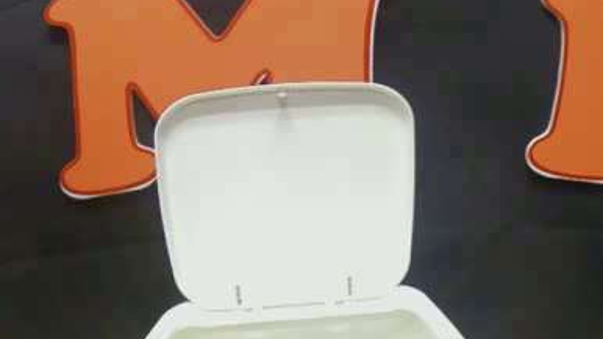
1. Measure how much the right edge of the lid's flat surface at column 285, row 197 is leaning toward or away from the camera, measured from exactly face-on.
1 degree away
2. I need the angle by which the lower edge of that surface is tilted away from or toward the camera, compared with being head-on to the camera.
8 degrees away
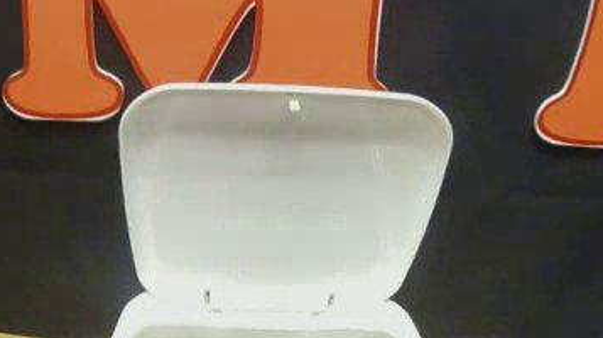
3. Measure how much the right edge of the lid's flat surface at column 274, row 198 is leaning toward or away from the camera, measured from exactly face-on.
3 degrees away
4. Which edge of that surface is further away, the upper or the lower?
lower
